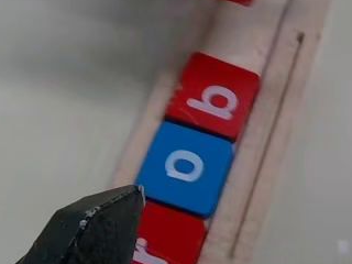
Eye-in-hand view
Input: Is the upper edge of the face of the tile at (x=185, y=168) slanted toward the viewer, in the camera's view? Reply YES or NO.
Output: NO
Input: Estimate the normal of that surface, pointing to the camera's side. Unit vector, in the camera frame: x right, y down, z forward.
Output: x=-0.09, y=-0.41, z=-0.91
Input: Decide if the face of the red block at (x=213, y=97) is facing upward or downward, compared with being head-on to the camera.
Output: Up.
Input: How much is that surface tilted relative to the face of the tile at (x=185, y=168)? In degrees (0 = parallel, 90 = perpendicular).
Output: 1°.
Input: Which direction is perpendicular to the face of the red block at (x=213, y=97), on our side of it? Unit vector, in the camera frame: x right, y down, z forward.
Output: x=-0.07, y=-0.40, z=-0.91
